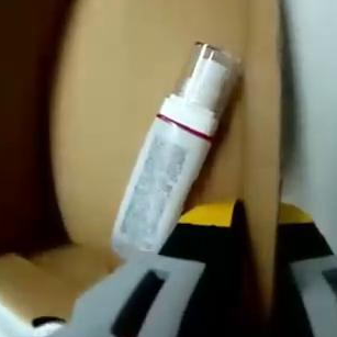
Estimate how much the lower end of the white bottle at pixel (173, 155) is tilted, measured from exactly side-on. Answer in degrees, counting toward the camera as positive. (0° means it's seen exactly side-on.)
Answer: -5
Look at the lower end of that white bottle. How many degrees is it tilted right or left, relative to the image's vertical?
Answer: 26 degrees left
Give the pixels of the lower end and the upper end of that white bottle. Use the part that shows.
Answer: (127, 259) and (226, 52)
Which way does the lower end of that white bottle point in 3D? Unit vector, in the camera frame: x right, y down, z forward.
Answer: (-0.43, 0.89, 0.12)
